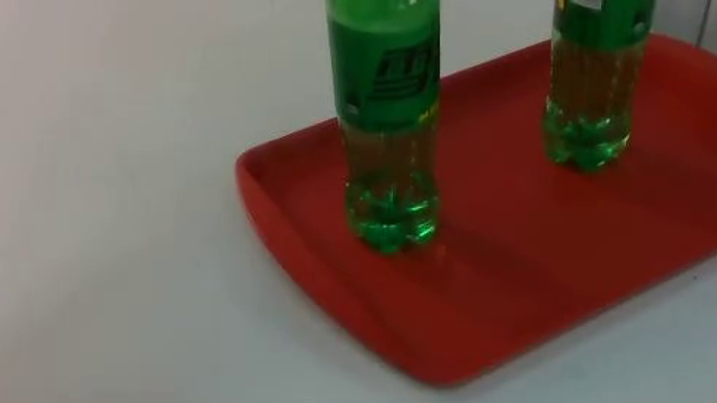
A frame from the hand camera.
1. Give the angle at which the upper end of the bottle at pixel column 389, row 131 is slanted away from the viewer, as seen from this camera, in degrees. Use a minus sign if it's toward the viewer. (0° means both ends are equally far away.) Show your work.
Ends: upper column 384, row 0; lower column 394, row 252
Axis, lower to upper (right, down, forward): x=-0.05, y=-0.73, z=-0.68
Result: -39
